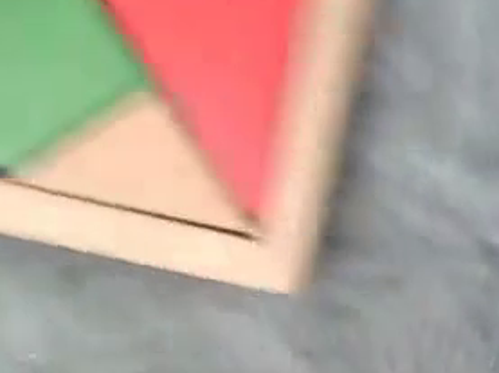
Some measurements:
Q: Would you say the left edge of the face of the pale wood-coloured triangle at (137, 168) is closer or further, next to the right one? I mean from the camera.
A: further
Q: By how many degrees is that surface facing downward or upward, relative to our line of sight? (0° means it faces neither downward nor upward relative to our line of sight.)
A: 1° up
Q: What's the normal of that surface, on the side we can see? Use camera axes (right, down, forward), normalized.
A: x=-0.36, y=0.00, z=-0.93
